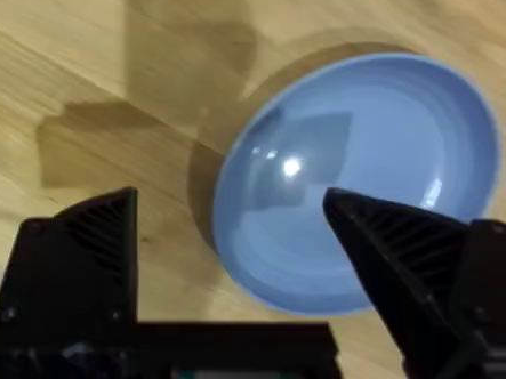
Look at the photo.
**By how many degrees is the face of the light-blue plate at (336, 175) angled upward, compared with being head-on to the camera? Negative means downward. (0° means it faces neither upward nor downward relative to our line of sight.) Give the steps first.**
Normal (right, down, forward): [0.33, 0.42, -0.85]
Result: -26

